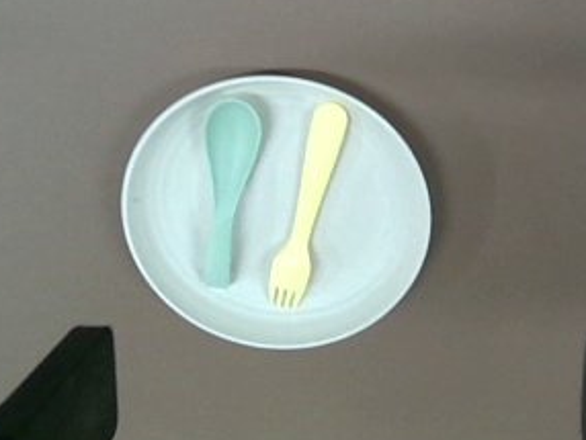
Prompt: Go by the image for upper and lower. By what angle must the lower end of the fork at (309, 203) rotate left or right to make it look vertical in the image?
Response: turn it 15 degrees right

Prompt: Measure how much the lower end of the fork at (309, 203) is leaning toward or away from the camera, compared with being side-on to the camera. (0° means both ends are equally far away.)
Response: 27 degrees away

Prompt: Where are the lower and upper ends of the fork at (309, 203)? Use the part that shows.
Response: (281, 307) and (335, 102)

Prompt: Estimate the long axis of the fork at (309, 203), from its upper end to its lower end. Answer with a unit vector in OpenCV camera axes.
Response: x=-0.21, y=0.85, z=0.47

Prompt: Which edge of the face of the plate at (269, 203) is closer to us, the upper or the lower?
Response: upper

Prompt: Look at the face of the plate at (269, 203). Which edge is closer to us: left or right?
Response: right

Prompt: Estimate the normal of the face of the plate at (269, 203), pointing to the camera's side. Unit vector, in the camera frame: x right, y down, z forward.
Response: x=-0.13, y=0.46, z=-0.88

